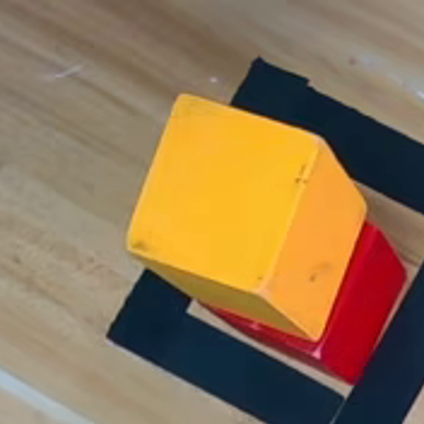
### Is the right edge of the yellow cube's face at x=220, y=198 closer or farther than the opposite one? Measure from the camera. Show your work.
Normal (right, down, forward): (-0.46, -0.34, -0.82)
Result: closer

